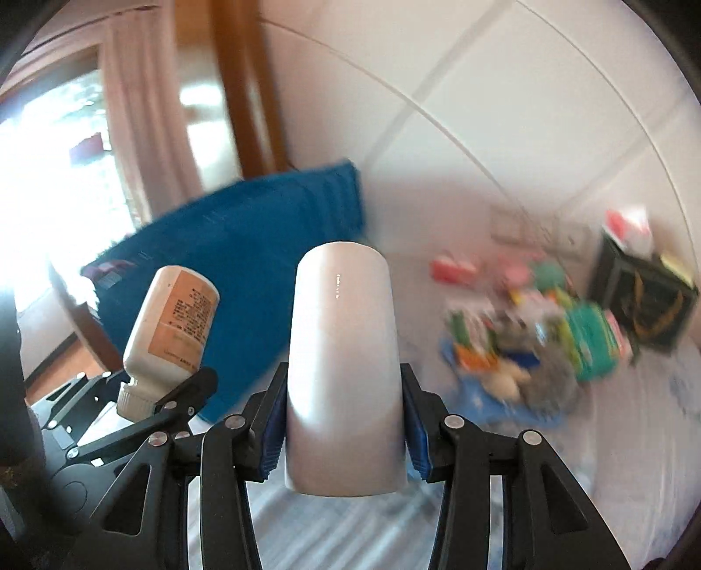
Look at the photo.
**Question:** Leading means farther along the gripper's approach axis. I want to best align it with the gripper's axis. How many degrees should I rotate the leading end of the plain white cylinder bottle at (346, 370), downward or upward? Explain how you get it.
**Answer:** Ends: upper (344, 242); lower (347, 496)
Axis, lower to upper (right, down, forward): (-0.02, -0.86, 0.51)
Fingers: (-0.02, -0.20, 0.98)
Result: Turn it down by 48 degrees

